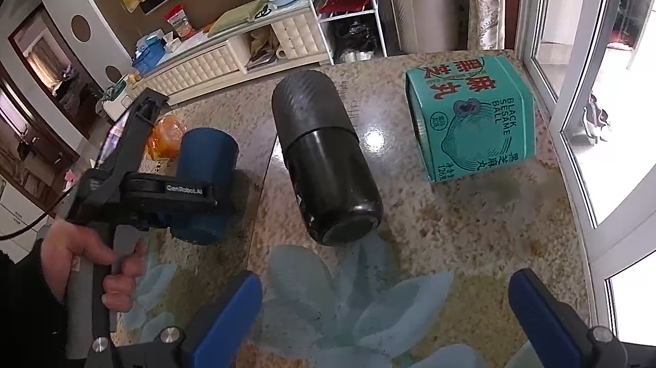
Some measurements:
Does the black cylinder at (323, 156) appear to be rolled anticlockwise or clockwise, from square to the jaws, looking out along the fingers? Anticlockwise
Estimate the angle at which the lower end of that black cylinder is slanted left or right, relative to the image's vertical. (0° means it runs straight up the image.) Right by 19 deg
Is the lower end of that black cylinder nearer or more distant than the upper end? Nearer
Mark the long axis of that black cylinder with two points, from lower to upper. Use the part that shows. (353, 241) and (296, 72)
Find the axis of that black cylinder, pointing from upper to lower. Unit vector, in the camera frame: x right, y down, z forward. [0.28, 0.83, -0.48]
